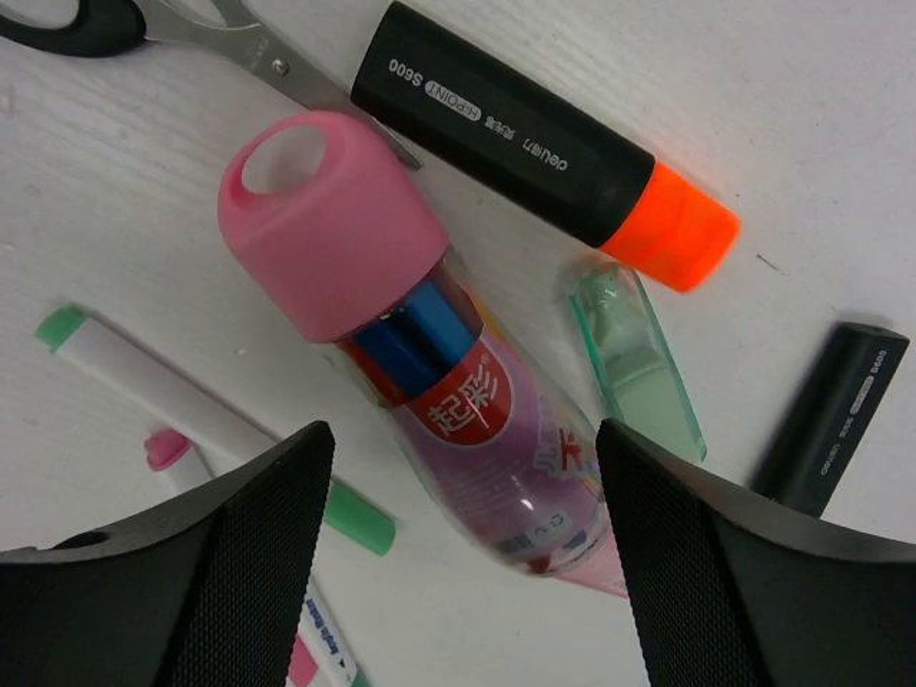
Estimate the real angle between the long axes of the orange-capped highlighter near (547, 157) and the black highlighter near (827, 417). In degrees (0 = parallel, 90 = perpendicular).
72°.
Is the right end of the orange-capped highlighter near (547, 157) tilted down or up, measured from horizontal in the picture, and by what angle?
Down by 32°.
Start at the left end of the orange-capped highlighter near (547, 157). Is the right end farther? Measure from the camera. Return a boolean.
True
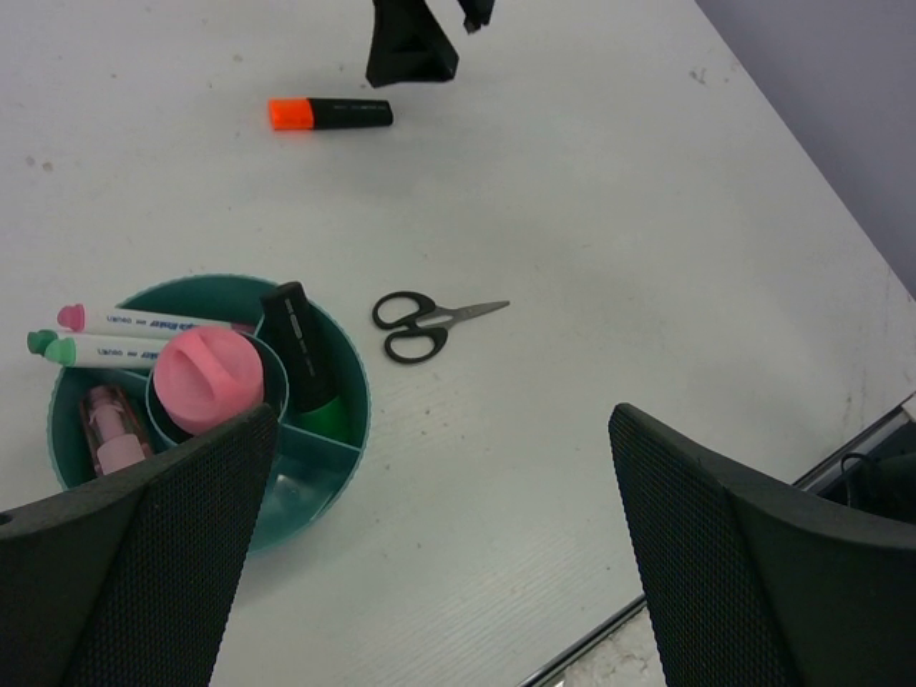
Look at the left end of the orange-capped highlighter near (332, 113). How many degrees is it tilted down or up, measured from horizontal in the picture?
Up by 1°.
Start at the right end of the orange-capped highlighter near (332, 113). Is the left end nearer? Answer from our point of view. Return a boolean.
True
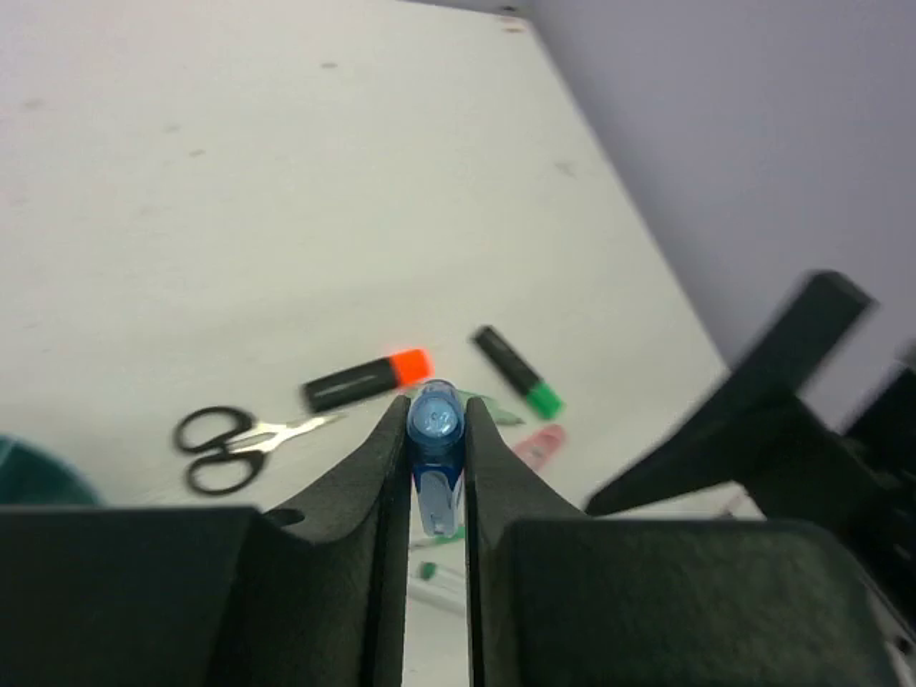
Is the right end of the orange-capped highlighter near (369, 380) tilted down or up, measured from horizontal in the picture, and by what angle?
Up by 17°.
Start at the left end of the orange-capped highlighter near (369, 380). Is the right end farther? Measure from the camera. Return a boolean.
True
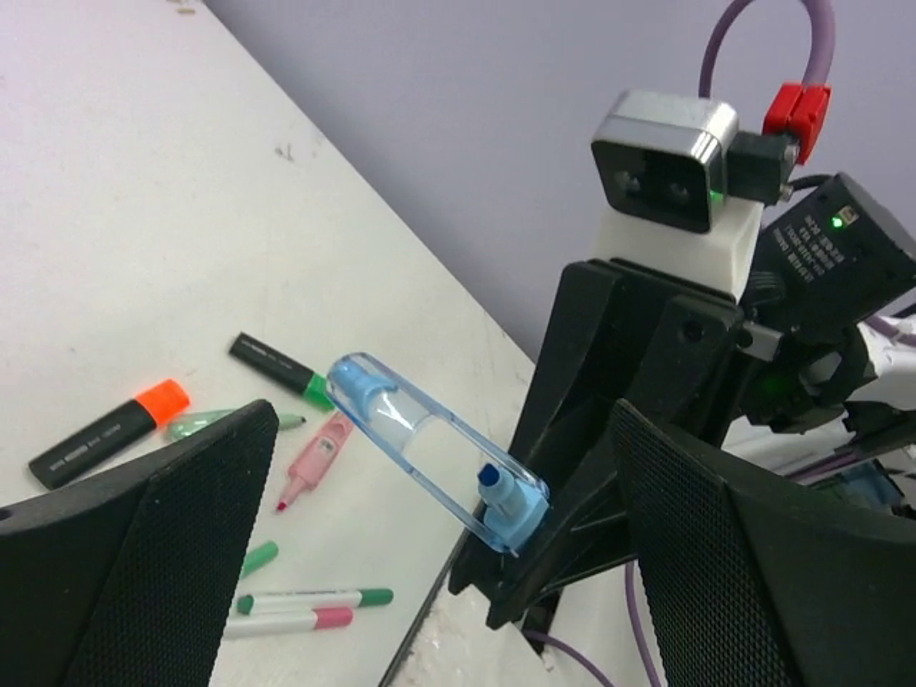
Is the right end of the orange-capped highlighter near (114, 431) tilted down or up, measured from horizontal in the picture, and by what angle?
Up by 31°.
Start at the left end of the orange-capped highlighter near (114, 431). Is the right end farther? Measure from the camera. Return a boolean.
True
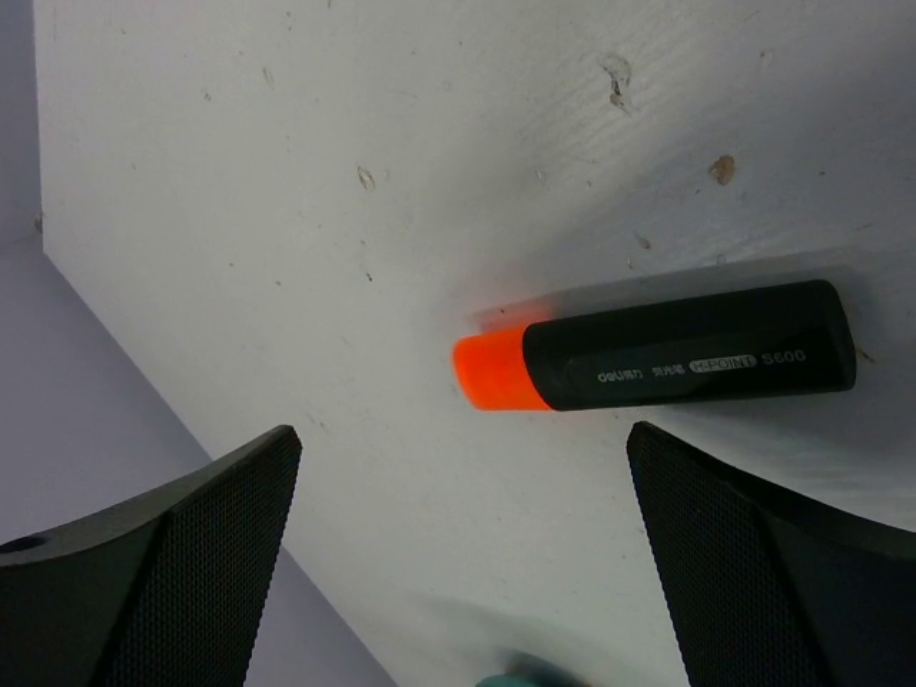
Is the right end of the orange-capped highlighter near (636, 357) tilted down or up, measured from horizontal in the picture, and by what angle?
Up by 7°.
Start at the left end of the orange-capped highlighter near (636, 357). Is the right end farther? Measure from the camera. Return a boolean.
False
